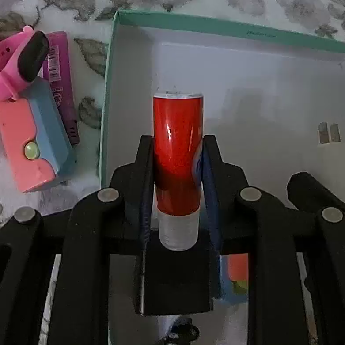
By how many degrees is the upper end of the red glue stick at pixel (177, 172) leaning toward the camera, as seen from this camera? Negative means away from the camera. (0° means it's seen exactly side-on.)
28
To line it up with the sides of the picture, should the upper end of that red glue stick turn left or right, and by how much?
turn it 1° right
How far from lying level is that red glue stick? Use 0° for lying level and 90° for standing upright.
30°
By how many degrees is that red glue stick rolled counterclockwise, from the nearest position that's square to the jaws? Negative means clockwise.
2
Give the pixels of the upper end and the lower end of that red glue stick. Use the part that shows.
(175, 93) and (179, 250)
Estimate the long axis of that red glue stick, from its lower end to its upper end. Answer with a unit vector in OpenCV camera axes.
(-0.02, -0.90, -0.43)
